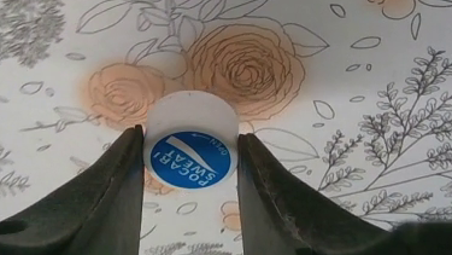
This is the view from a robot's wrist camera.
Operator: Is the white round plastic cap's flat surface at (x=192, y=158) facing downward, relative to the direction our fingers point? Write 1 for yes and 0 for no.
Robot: 0
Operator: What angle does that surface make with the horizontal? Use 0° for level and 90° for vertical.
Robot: 6 degrees
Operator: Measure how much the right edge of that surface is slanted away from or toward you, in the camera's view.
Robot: away from me by 1 degree
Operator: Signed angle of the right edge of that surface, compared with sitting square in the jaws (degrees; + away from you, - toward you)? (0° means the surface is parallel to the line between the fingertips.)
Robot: 1
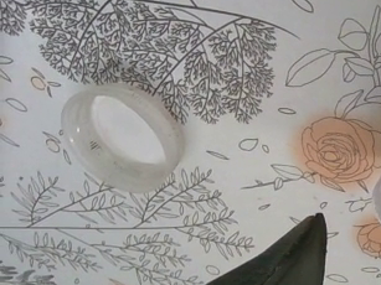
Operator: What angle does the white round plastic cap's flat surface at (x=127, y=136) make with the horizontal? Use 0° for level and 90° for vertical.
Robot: 3 degrees
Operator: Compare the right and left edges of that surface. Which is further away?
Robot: the left edge
